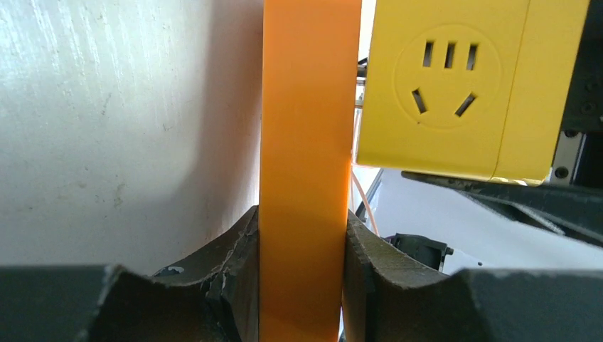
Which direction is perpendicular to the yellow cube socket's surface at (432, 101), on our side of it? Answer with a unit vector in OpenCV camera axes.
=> [-0.12, 0.14, -0.98]
